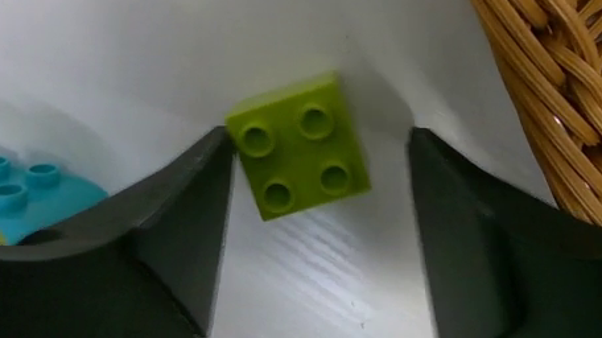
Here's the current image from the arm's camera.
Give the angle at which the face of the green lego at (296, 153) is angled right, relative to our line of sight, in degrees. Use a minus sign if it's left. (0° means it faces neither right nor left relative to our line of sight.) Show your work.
Normal (right, down, forward): (-0.11, 0.31, -0.94)
Result: -7

